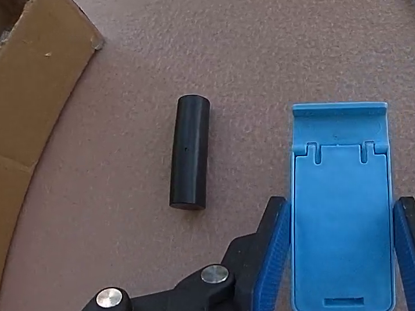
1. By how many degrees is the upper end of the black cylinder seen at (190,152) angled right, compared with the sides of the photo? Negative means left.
4
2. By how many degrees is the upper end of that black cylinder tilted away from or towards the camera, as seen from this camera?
18° away.
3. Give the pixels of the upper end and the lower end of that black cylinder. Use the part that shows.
(195,94) and (187,210)
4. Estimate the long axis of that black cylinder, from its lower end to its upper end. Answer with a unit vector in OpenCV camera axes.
(0.06, -0.96, 0.29)
